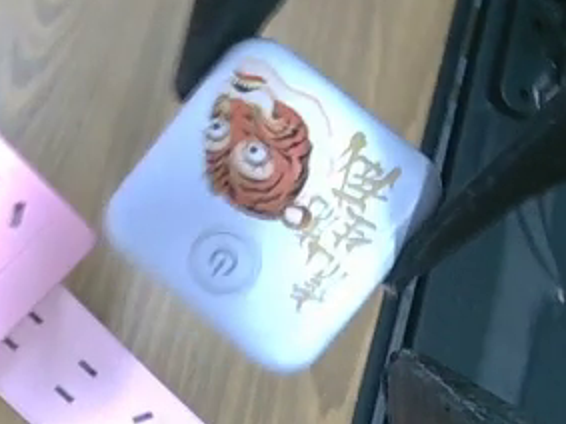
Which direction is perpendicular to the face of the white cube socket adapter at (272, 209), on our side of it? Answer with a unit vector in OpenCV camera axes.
(0.04, -0.11, -0.99)
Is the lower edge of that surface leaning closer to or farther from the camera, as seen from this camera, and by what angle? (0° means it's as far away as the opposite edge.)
7° closer.
